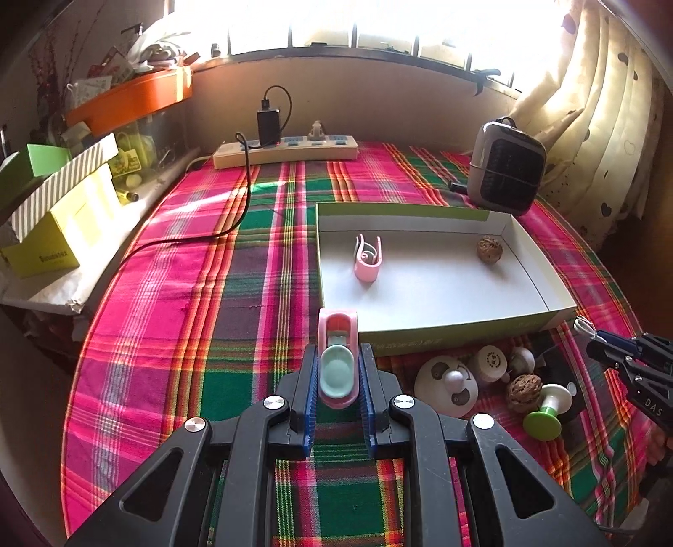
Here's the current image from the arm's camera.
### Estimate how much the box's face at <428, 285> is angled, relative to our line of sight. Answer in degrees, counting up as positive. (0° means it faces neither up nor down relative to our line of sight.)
43

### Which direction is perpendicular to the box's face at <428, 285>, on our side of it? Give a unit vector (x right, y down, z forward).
(0.05, -0.68, -0.73)

